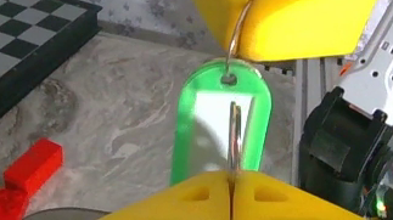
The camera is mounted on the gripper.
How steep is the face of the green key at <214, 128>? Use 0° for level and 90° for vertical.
83°

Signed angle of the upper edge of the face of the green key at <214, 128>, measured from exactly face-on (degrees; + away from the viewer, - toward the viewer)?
-35

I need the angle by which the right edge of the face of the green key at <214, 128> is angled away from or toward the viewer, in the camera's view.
8° toward the viewer

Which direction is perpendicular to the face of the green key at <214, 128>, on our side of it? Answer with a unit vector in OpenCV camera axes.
(-0.15, 0.54, -0.83)

